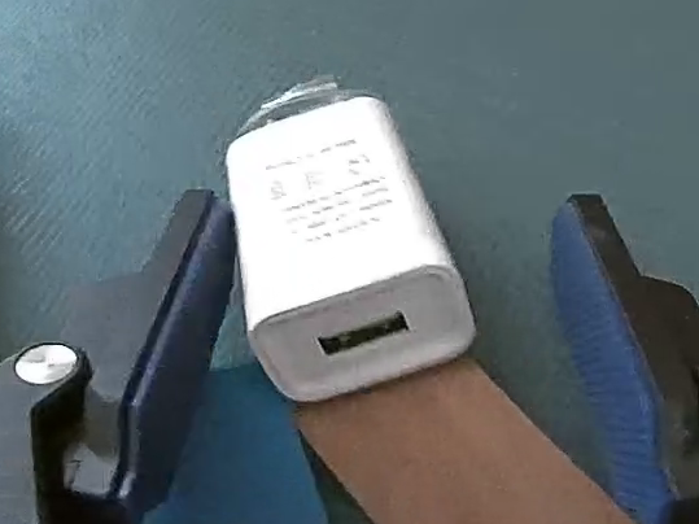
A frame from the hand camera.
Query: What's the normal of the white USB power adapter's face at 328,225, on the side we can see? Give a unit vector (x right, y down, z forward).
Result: [-0.25, -0.63, -0.73]
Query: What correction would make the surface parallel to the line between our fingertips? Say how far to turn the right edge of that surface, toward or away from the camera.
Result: turn it away from the camera by 13 degrees
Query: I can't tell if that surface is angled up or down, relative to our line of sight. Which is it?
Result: up
